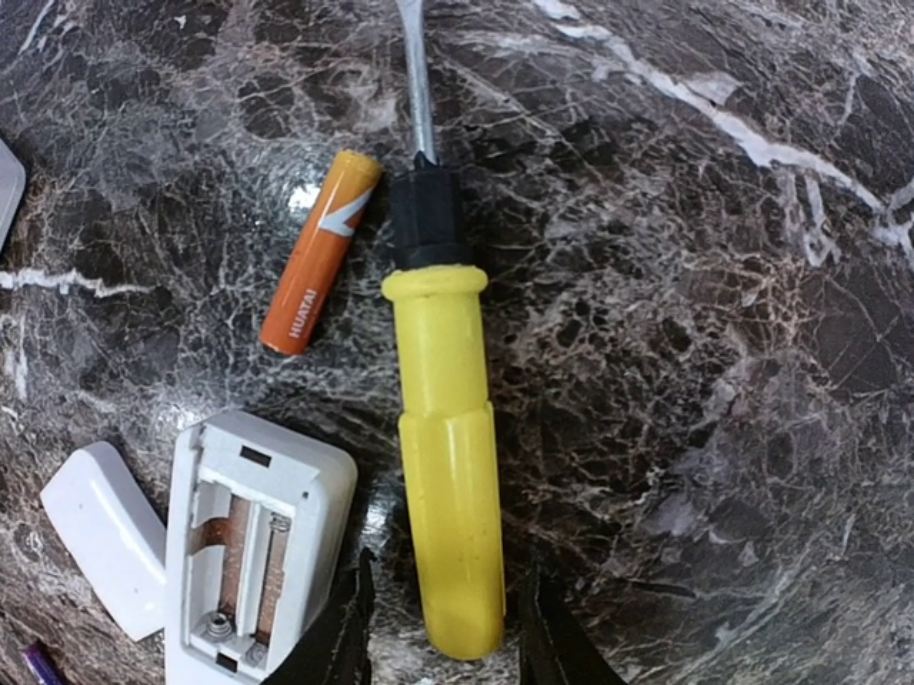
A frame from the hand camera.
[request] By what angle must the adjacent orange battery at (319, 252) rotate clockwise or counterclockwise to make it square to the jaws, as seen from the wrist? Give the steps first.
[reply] Ends: upper (362, 154); lower (280, 352)
Axis, lower to upper (right, down, forward): (0.41, -0.91, -0.11)
Fingers: (-0.02, -0.43, 0.90)
Result: Turn it CCW by 25 deg.
